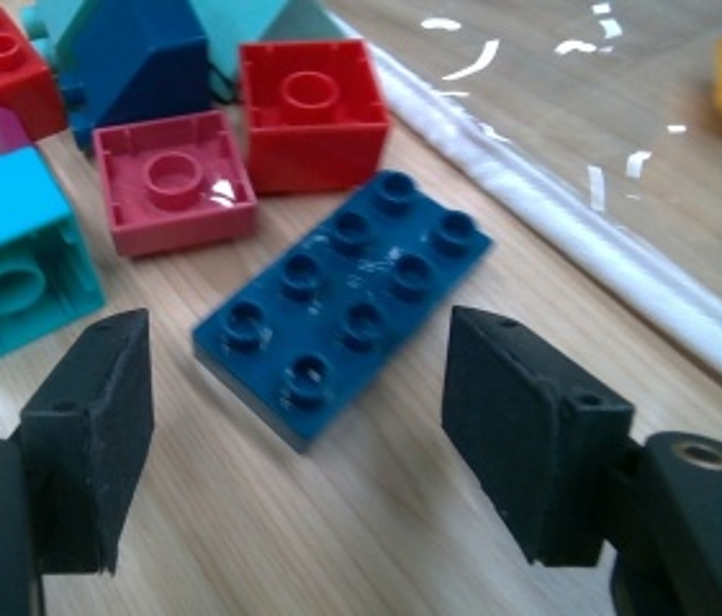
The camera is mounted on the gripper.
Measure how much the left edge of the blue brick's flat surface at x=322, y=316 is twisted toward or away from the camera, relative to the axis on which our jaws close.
Toward the camera by 2 deg
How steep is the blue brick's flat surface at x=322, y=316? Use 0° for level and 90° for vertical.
1 deg
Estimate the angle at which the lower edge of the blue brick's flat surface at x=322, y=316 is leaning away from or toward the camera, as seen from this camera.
Toward the camera by 29 deg
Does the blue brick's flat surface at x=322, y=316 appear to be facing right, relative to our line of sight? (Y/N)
Y
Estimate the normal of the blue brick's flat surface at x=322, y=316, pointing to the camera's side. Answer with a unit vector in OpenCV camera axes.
(0.20, -0.49, -0.85)
